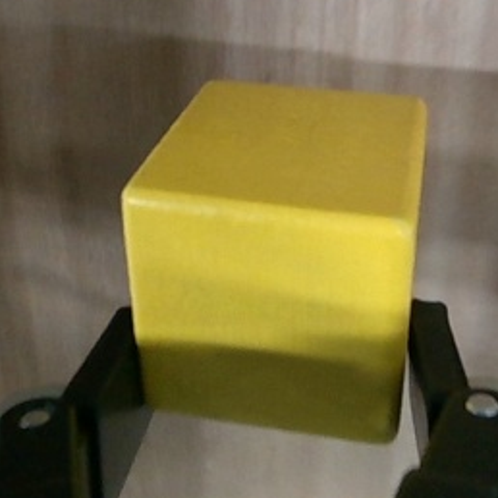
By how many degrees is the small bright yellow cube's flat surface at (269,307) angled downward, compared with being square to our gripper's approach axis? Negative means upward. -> 14
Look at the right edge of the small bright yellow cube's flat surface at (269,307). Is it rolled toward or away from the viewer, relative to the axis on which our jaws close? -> toward
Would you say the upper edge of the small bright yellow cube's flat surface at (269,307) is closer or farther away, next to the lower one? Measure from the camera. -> closer
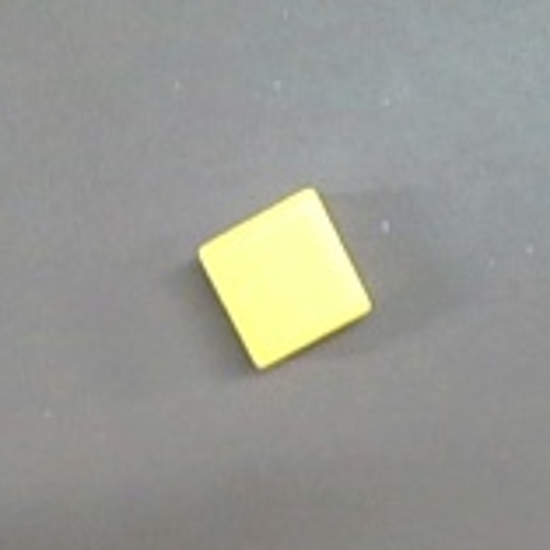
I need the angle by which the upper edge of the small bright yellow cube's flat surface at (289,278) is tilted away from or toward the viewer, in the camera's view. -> 0 degrees
